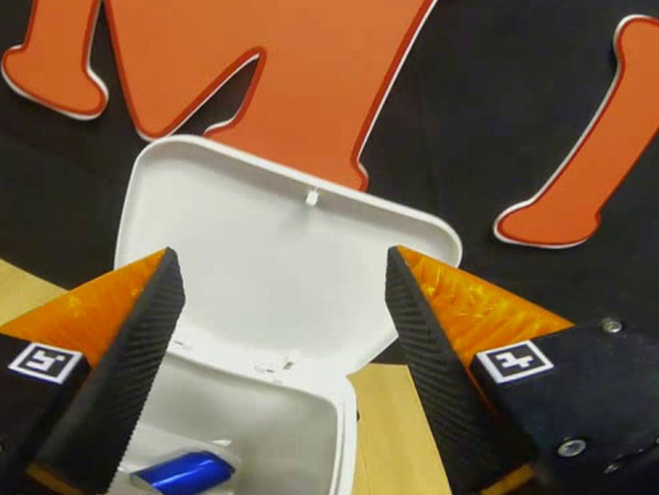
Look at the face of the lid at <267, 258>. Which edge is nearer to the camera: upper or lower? upper
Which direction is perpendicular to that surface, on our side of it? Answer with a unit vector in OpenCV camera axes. (-0.05, 0.62, -0.78)
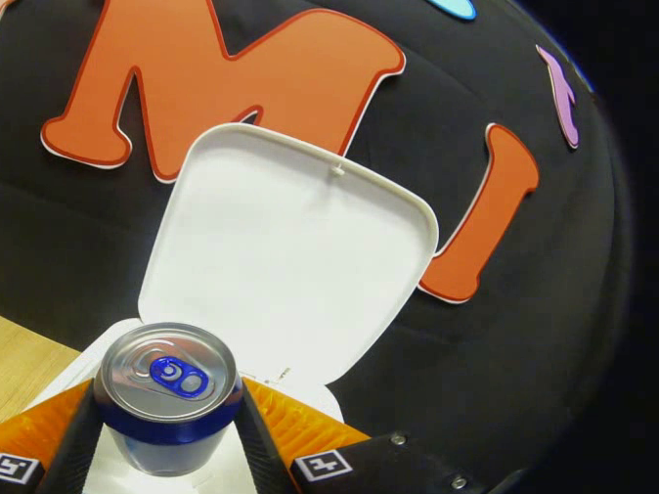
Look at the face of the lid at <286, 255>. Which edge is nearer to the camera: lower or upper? upper
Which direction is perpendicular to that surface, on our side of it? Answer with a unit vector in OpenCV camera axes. (0.21, 0.29, -0.94)
